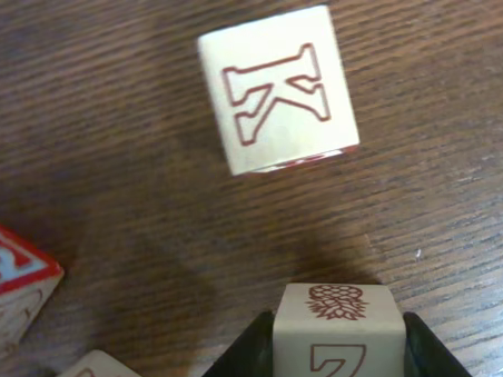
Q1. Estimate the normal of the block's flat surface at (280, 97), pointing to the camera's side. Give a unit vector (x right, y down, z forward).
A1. x=-0.22, y=0.08, z=-0.97

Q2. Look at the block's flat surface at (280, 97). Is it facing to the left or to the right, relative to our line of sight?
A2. To the left.

